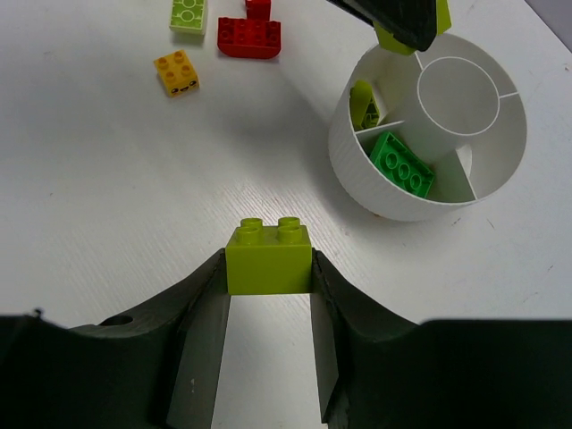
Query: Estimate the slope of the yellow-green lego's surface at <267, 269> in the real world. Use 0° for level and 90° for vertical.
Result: 25 degrees
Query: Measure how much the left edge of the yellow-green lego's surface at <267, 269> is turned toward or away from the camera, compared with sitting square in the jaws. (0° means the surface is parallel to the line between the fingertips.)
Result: 0 degrees
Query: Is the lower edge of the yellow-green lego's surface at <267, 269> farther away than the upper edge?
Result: yes
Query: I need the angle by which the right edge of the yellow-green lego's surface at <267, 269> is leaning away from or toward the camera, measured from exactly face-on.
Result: 3 degrees toward
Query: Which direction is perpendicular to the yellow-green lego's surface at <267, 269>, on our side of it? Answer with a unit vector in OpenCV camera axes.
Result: (0.00, 0.20, -0.98)
